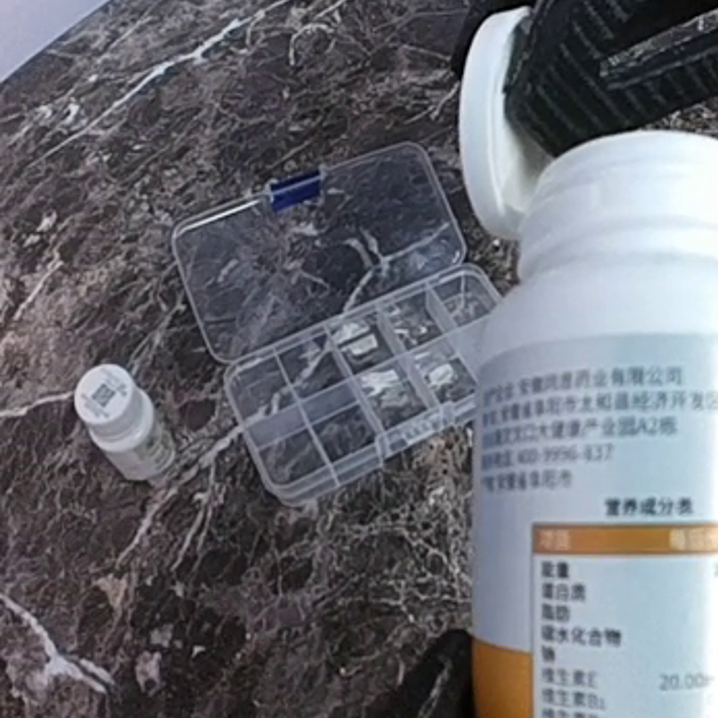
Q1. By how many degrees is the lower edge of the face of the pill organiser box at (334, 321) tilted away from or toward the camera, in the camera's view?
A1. 38 degrees toward

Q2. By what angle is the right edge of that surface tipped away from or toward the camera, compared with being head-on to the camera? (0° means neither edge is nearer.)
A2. 10 degrees toward

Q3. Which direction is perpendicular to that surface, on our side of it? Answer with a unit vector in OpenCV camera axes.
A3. x=-0.12, y=-0.56, z=-0.82

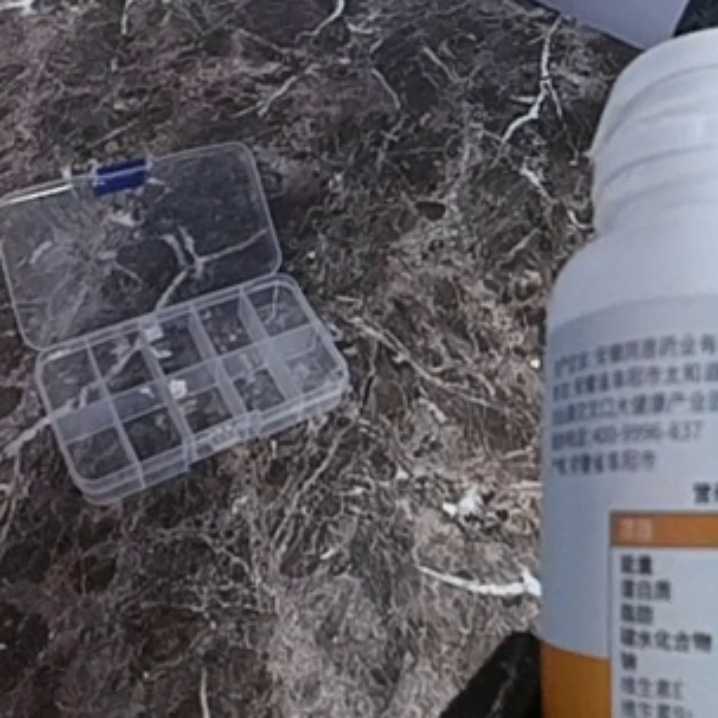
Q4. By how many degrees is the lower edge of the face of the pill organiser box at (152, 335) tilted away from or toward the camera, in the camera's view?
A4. 38 degrees toward

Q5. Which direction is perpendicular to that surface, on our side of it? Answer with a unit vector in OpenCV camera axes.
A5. x=0.13, y=-0.59, z=-0.80

